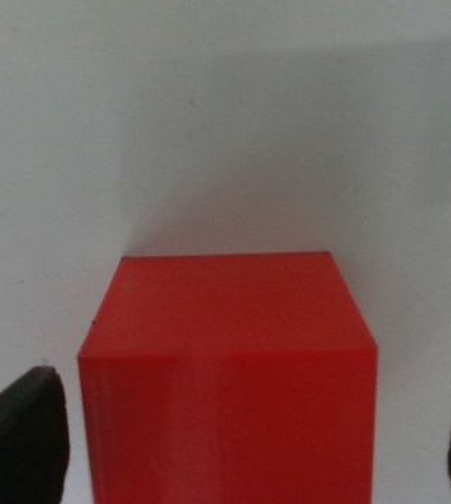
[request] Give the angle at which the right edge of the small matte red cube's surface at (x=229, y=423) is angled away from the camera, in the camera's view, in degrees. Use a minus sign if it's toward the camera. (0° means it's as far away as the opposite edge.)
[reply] 4
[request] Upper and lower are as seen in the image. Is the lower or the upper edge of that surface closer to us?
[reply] Upper
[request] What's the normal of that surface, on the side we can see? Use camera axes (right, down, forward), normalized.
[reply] [0.05, 0.26, -0.96]
